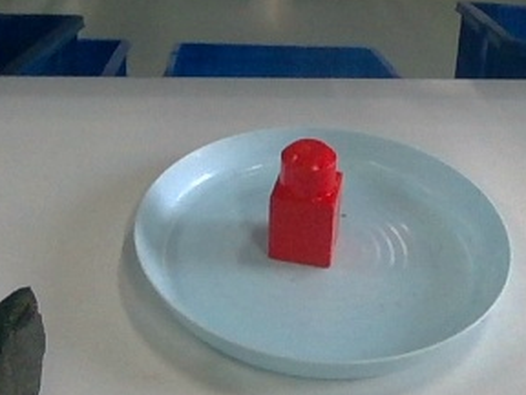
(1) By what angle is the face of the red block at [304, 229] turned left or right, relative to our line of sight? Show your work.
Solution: Normal (right, down, forward): (-0.14, 0.50, -0.86)
Result: left by 6 degrees
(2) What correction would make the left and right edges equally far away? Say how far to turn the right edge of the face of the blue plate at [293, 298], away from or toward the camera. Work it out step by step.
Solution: Normal (right, down, forward): (0.02, -0.80, -0.60)
Result: turn it toward the camera by 4 degrees
